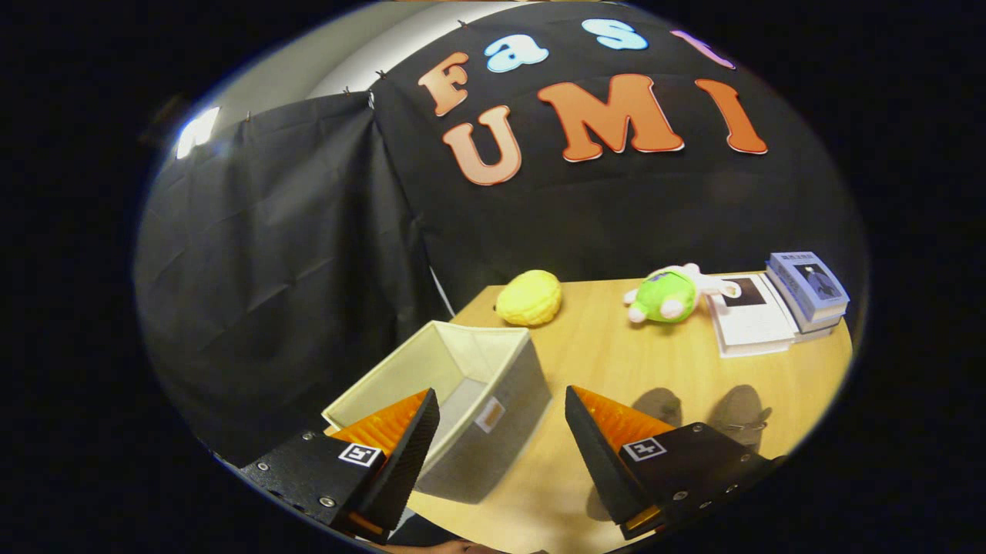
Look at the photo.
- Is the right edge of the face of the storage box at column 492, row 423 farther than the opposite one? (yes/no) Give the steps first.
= Normal (right, down, forward): x=0.80, y=-0.05, z=-0.60
Result: yes
